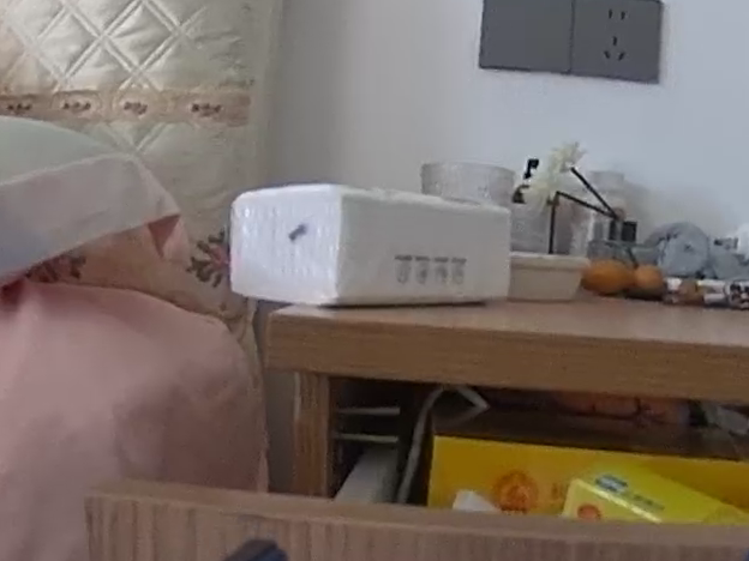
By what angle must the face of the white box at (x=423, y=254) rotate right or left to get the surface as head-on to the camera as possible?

turn it 48 degrees left

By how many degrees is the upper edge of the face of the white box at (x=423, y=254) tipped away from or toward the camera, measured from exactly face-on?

2 degrees toward

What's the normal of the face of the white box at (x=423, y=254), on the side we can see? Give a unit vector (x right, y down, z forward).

x=0.70, y=0.04, z=-0.71

